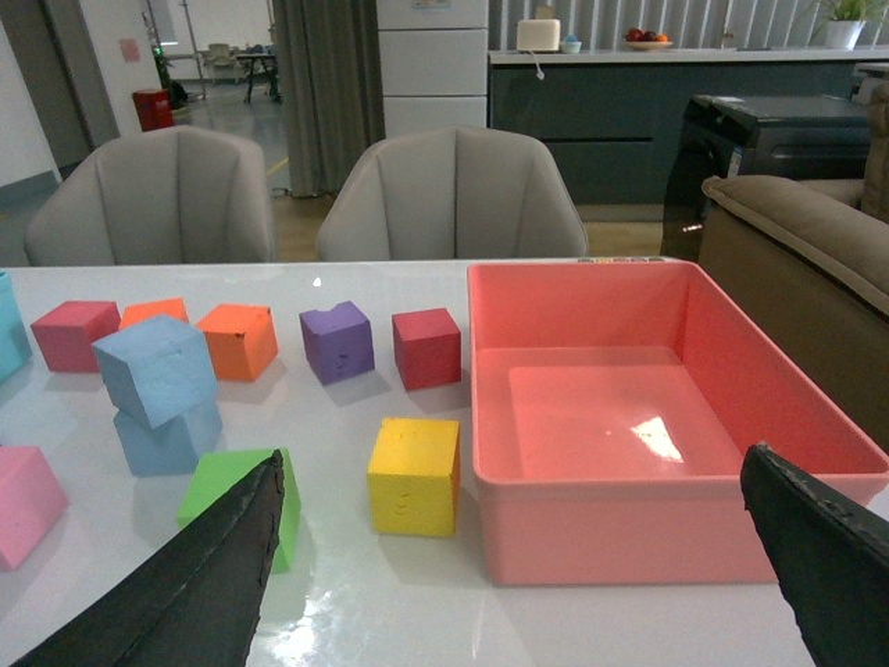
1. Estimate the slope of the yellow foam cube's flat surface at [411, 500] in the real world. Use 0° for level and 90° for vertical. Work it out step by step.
Normal (right, down, forward): [-0.15, 0.49, -0.86]
Up: [-0.02, -0.87, -0.49]
Result: 90°.
